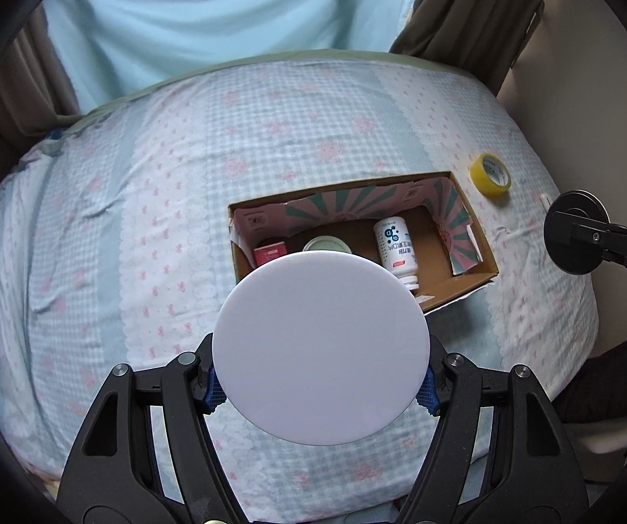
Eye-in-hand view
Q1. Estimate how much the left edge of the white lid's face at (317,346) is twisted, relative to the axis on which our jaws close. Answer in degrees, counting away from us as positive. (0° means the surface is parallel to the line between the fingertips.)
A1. -2

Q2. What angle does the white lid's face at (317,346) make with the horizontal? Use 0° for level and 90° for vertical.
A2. 9 degrees.

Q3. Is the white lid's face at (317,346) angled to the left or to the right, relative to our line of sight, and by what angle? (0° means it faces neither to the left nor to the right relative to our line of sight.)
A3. 1 degree to the right.

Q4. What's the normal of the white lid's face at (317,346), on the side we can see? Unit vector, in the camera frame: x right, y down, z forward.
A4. (0.00, -0.12, -0.99)

